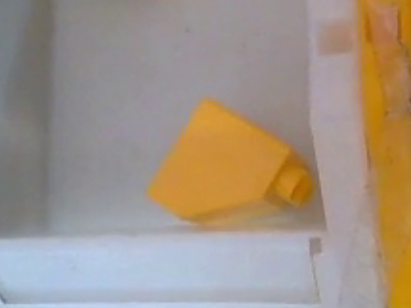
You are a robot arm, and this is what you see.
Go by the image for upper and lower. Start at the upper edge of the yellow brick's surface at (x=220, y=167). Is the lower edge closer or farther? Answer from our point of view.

Closer

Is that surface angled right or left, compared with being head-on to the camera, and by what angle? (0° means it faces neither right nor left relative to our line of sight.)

17 degrees left

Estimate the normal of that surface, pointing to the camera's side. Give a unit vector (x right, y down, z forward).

x=-0.31, y=-0.16, z=-0.94

